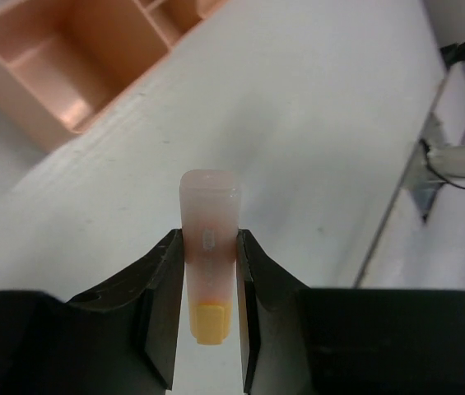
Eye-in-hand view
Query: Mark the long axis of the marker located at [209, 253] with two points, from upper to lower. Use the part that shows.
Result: [210, 169] and [209, 344]
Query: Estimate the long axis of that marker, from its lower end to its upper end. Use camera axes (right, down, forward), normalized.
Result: [0.04, -0.86, -0.51]
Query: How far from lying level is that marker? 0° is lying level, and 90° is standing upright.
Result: 26°
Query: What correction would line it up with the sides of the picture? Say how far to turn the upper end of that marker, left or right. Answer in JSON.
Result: {"turn": "none", "degrees": 0}
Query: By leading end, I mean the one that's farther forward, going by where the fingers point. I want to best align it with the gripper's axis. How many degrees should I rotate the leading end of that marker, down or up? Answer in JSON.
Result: {"turn": "down", "degrees": 71}
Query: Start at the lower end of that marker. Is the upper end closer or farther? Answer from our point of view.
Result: closer
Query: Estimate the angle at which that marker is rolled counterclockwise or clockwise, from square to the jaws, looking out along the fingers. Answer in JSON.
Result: {"direction": "clockwise", "degrees": 2}
